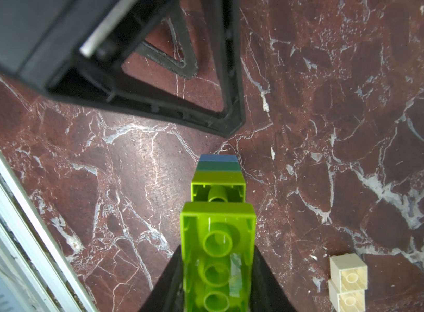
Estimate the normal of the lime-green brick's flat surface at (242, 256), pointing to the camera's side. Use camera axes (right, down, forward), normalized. (-0.16, 0.13, -0.98)
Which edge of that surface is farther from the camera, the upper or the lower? The lower edge
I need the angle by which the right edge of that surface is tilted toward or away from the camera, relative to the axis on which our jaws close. Toward the camera by 8°
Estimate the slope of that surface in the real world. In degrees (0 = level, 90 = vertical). 9°
